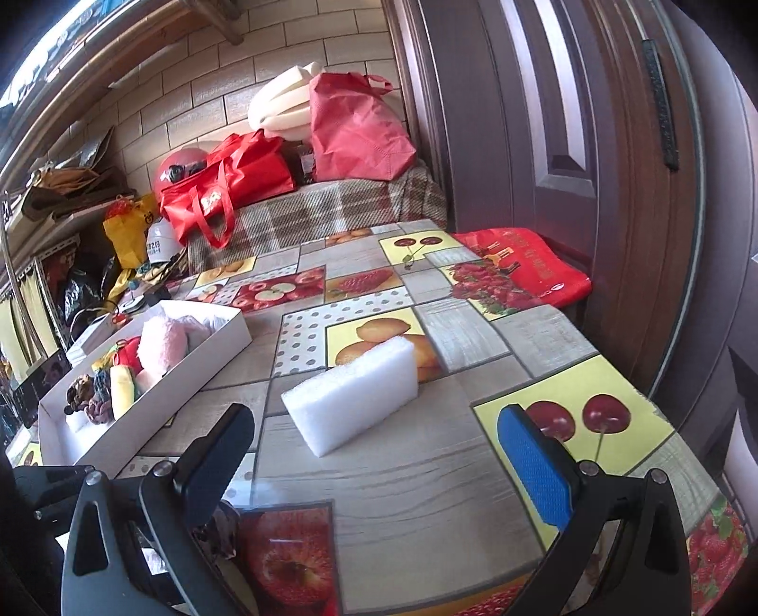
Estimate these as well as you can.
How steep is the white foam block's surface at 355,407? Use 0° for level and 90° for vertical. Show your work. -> Normal (right, down, forward): [0.56, 0.32, -0.76]
Up: [-0.18, -0.86, -0.48]
Result: 89°
